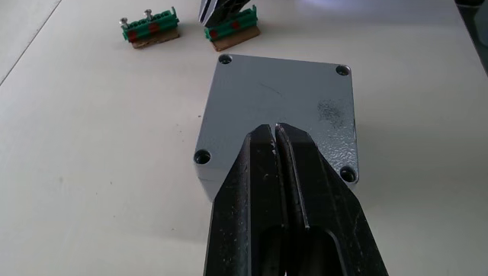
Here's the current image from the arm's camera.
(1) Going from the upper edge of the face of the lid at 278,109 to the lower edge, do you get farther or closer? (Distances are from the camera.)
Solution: closer
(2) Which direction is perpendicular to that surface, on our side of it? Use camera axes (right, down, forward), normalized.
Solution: x=-0.01, y=-0.49, z=-0.87
